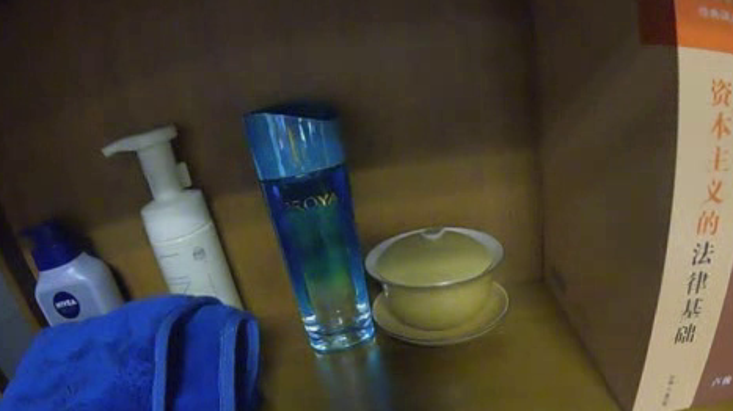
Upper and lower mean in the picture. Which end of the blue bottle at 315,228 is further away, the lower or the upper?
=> lower
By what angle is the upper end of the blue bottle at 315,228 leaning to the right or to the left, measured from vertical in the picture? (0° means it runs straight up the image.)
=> 13° left
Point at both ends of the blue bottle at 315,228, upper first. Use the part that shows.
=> 288,106 and 346,350
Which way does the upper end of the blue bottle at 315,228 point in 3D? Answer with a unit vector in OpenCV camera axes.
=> (-0.14, -0.93, -0.34)
